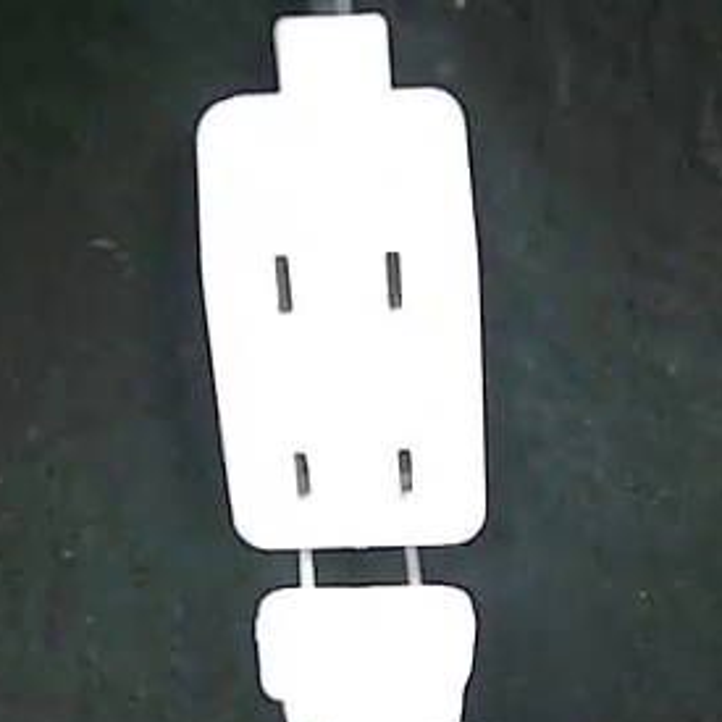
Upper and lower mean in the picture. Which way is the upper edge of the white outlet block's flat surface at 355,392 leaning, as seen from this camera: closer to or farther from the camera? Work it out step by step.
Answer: Normal (right, down, forward): [-0.09, 0.28, -0.96]
Result: closer
